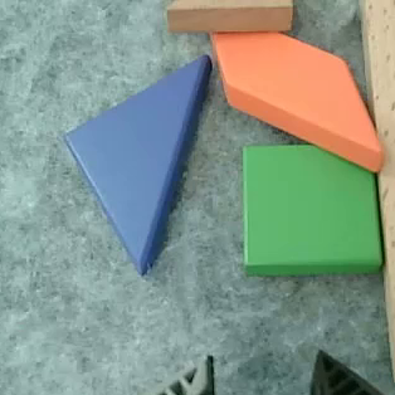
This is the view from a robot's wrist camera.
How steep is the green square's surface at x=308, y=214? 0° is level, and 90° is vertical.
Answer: 4 degrees
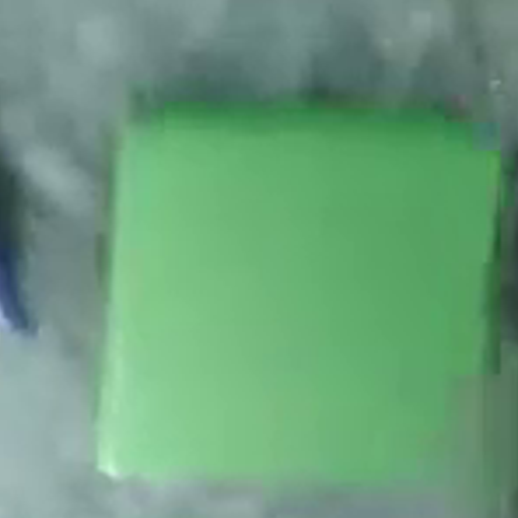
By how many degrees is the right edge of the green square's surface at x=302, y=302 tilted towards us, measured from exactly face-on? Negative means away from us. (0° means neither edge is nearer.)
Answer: -4
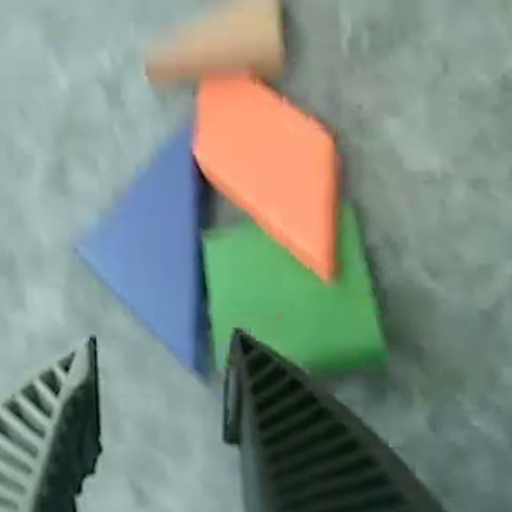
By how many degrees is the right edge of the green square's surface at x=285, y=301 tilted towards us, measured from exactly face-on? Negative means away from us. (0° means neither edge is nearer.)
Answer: 8
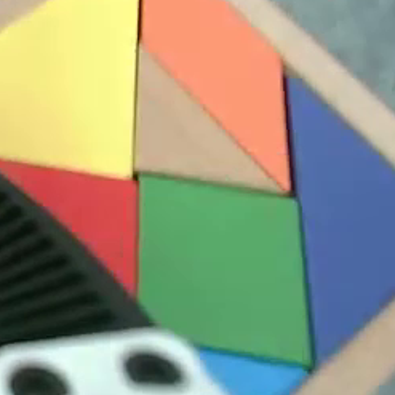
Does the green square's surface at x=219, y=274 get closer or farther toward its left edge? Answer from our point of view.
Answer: closer
